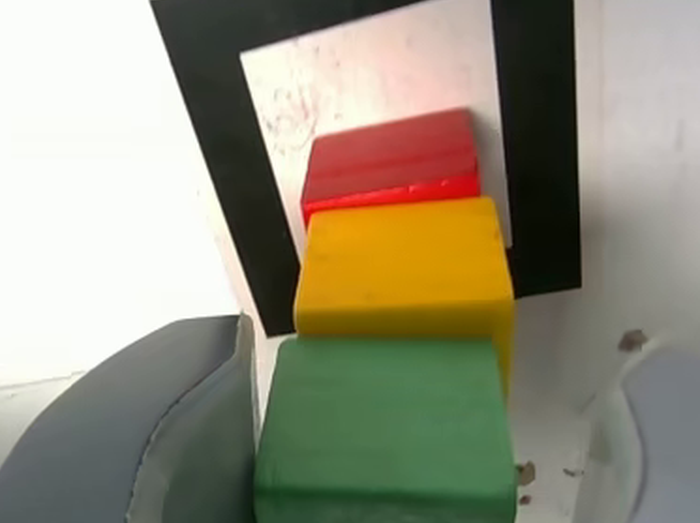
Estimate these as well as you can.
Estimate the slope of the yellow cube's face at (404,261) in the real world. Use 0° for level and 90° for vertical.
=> 89°.
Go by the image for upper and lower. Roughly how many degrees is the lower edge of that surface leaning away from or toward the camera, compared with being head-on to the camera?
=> Toward the camera by 60°.
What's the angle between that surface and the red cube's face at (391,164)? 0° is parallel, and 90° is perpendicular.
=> 5°.
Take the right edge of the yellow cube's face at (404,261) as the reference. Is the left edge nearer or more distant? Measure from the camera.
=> More distant.
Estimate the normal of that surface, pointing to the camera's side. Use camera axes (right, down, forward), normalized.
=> x=-0.13, y=-0.86, z=-0.49
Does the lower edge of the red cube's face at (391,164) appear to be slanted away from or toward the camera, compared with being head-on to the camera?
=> Toward the camera.
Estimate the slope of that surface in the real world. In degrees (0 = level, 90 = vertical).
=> 89°.
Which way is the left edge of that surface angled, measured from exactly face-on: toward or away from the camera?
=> Away from the camera.
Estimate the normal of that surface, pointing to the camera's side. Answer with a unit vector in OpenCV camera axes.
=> x=-0.22, y=-0.84, z=-0.50
